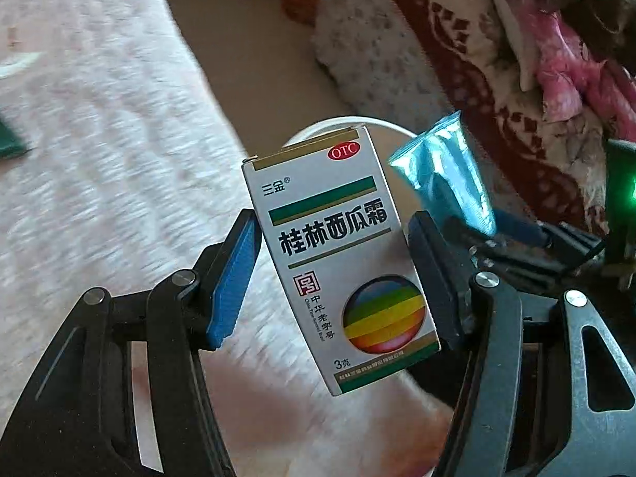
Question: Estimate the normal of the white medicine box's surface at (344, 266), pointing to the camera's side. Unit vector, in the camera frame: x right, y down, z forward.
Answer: (0.08, 0.06, -0.99)

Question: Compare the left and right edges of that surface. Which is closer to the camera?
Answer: Left

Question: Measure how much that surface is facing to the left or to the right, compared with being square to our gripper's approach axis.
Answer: 8° right

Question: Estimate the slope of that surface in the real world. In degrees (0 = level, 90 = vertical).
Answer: 27°

